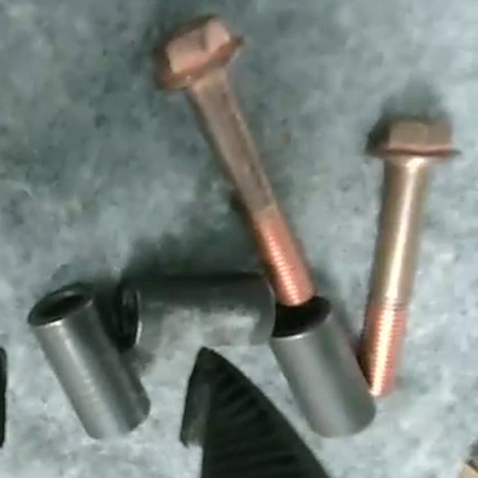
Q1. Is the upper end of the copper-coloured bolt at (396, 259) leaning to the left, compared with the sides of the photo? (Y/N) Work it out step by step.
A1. Ends: upper (416, 120); lower (375, 396)
Result: N

